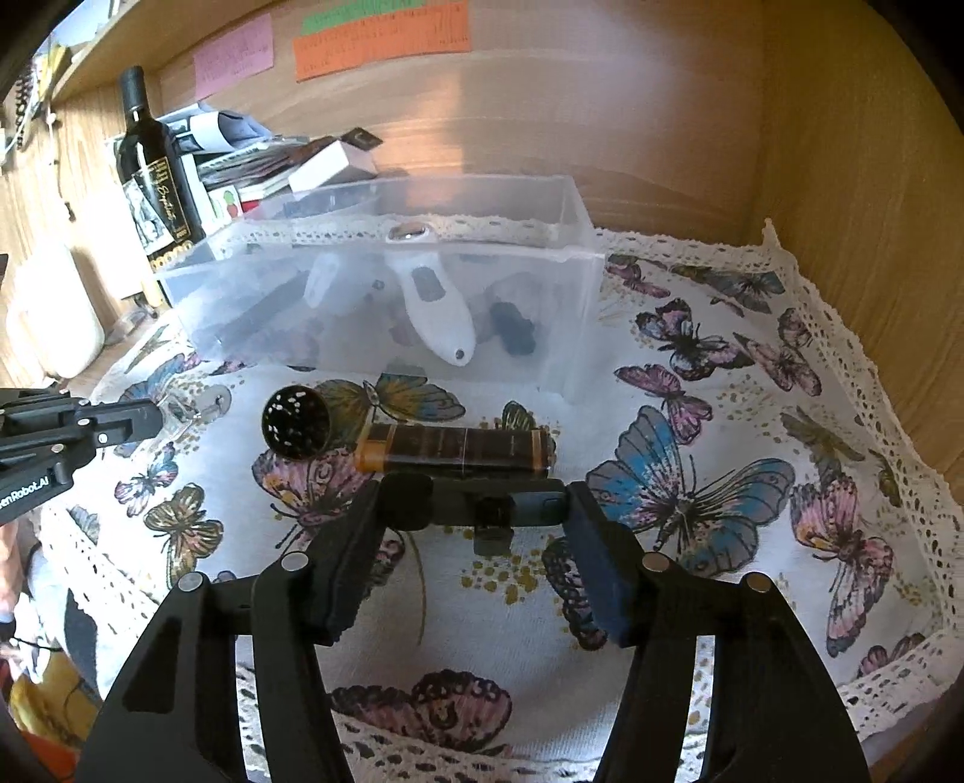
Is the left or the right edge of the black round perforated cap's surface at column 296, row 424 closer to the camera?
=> The left edge.
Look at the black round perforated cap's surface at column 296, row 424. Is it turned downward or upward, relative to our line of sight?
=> Downward.
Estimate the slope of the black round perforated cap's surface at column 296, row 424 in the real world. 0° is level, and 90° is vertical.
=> 65°.
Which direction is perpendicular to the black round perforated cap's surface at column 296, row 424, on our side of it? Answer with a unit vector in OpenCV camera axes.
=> (0.69, 0.08, -0.72)
